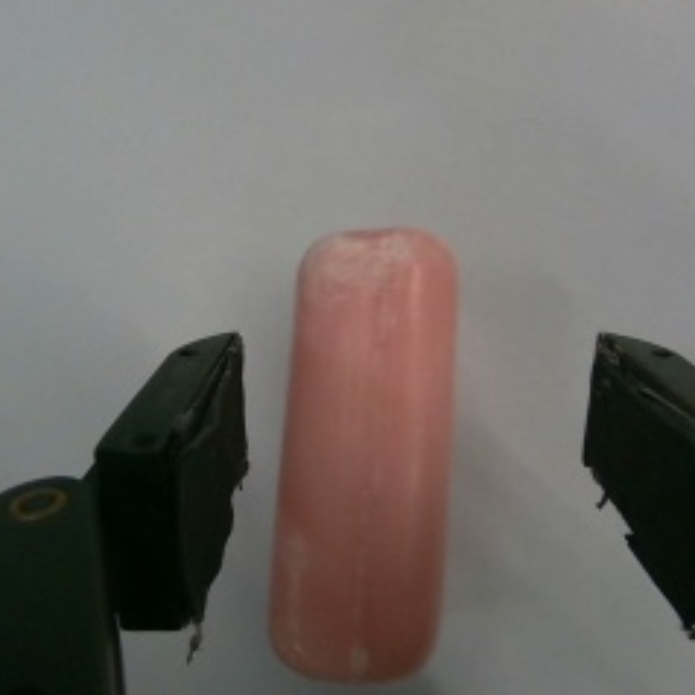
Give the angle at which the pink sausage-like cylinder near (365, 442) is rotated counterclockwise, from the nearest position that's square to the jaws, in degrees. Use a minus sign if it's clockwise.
-5
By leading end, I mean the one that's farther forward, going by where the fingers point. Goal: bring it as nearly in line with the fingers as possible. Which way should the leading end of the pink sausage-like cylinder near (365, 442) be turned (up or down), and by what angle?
Turn it down by 62 deg.
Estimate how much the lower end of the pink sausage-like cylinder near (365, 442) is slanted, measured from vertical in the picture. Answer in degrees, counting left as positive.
5
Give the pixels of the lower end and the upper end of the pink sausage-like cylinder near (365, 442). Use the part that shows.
(345, 681) and (383, 226)
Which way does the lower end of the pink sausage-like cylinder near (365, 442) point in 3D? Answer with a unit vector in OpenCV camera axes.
x=-0.09, y=0.98, z=-0.17
